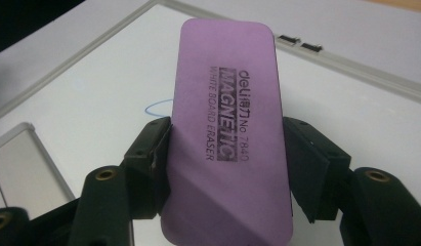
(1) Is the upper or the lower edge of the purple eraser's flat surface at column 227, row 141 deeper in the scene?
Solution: the upper edge
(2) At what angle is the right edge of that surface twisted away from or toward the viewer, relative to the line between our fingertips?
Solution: 1 degree toward the viewer
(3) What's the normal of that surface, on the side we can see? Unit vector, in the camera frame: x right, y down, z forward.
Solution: (0.02, -0.32, -0.95)
